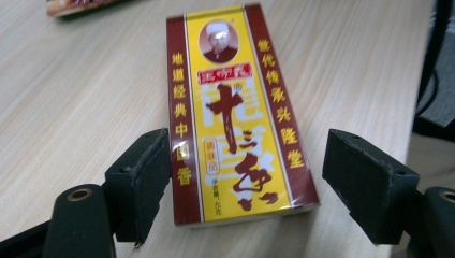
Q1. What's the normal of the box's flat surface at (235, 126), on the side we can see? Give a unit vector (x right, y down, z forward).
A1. x=-0.08, y=-0.42, z=-0.90

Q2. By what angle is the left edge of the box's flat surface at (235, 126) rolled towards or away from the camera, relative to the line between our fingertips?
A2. 4 deg away

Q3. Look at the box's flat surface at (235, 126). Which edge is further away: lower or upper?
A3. upper

